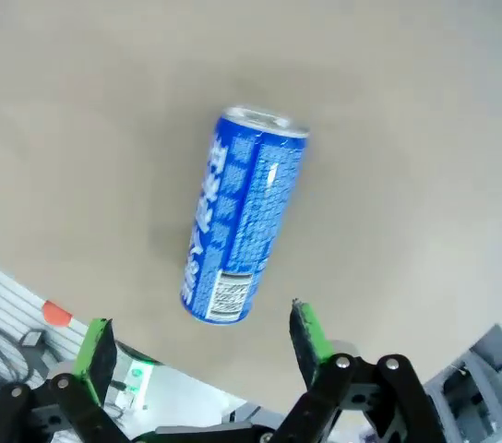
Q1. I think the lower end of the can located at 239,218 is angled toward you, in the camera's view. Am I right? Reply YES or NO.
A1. NO

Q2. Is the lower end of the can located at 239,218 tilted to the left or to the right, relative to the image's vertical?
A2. left

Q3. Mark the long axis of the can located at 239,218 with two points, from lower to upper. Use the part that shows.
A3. 209,323 and 266,111

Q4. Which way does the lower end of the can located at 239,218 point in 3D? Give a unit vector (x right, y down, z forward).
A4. x=-0.25, y=0.88, z=0.40

